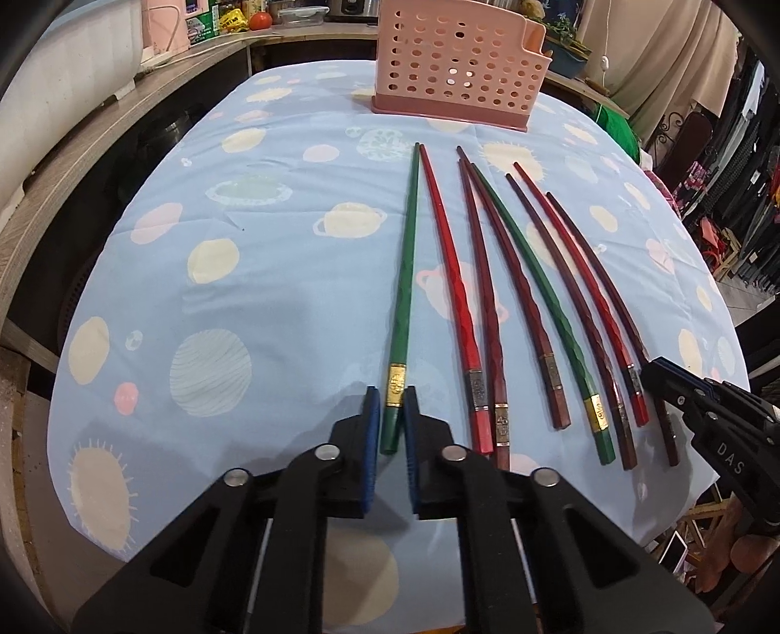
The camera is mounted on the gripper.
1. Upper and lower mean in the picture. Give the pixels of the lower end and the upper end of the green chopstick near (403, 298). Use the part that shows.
(388, 454) and (416, 143)
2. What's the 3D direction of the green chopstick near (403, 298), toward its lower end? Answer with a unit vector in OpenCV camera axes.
[-0.10, 0.87, -0.49]
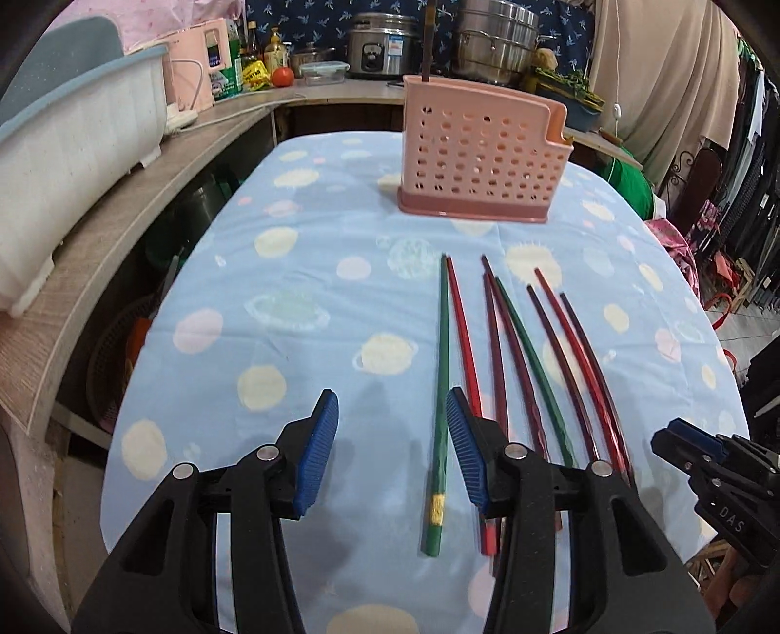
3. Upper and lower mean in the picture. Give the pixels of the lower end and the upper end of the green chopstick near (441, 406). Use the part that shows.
(430, 556) and (443, 254)
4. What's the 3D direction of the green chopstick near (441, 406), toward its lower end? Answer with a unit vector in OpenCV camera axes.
[-0.11, 0.79, -0.60]
